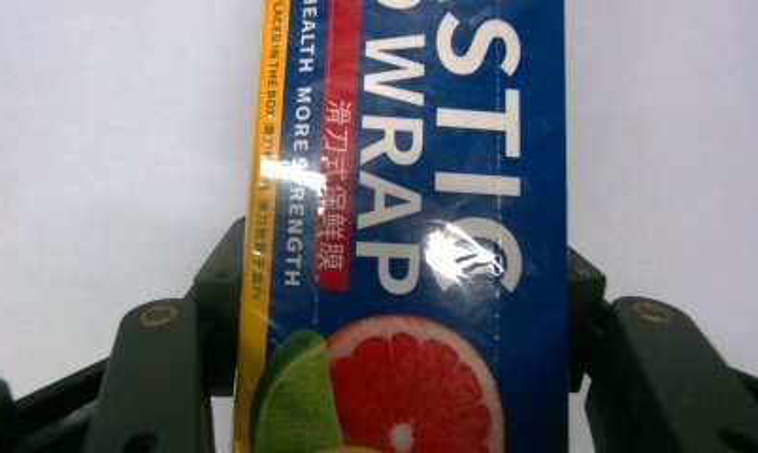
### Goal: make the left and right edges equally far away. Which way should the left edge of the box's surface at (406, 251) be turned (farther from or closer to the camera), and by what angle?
turn it 6° farther from the camera

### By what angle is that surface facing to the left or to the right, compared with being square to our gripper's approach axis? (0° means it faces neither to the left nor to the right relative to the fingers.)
1° to the left

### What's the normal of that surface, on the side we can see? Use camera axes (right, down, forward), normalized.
x=0.04, y=-0.12, z=-0.99

